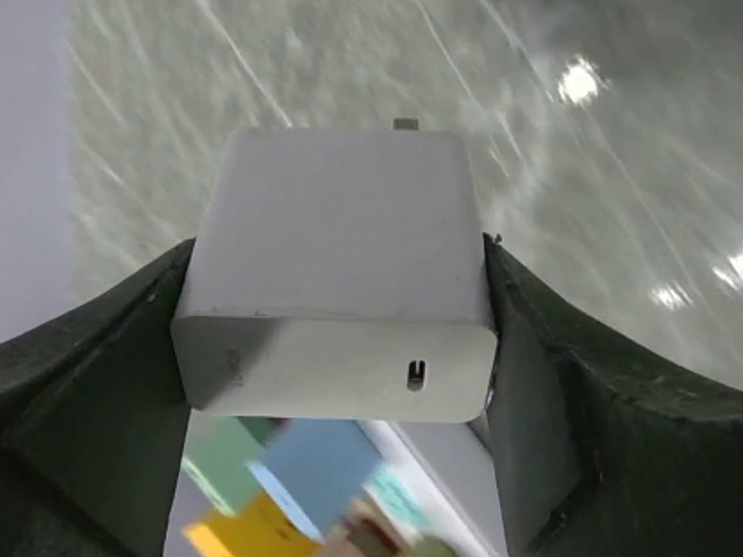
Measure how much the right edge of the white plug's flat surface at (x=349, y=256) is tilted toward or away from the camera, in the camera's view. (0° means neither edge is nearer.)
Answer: 2° toward the camera
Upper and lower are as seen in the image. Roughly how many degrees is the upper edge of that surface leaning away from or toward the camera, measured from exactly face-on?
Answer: 46° away from the camera
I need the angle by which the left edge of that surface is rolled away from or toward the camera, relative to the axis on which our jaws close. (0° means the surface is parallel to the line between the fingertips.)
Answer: 0°
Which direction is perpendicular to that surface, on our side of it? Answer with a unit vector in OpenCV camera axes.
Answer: (-0.01, -0.69, -0.72)
